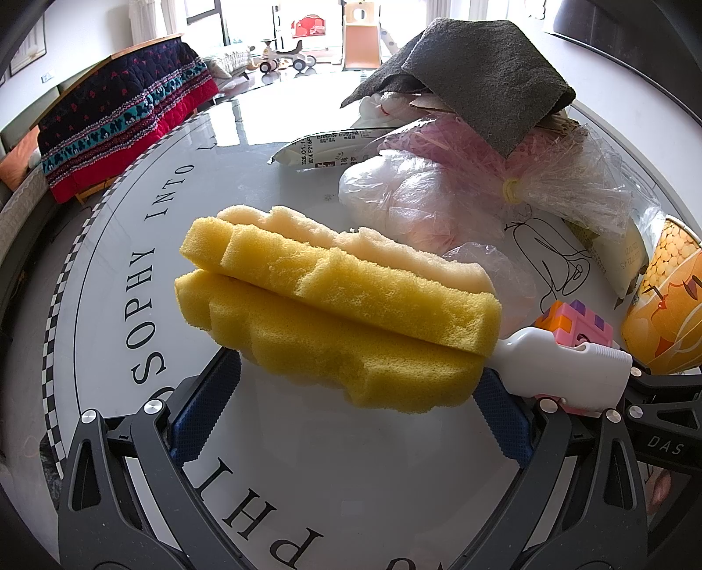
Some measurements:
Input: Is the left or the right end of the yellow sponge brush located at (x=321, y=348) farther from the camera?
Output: left
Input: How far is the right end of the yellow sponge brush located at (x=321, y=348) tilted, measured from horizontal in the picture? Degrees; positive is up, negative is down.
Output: -19
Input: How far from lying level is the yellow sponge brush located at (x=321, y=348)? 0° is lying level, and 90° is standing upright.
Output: 1°
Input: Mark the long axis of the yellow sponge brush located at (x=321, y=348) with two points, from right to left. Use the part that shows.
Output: (x=476, y=392) and (x=173, y=286)
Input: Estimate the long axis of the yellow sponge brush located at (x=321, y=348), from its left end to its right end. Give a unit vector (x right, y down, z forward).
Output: [0.95, 0.28, -0.17]
